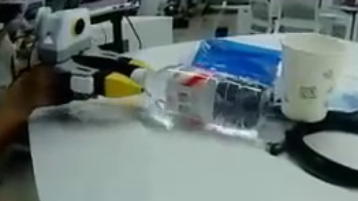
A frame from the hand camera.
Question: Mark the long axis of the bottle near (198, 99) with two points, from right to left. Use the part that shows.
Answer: (267, 115) and (129, 84)

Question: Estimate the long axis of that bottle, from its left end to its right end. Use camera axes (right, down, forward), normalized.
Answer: [0.82, 0.20, -0.53]

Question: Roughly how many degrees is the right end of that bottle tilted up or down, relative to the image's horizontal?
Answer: 13 degrees down

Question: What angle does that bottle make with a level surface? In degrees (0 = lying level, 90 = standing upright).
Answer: 3 degrees

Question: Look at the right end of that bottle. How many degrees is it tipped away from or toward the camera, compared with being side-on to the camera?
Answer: 30 degrees toward

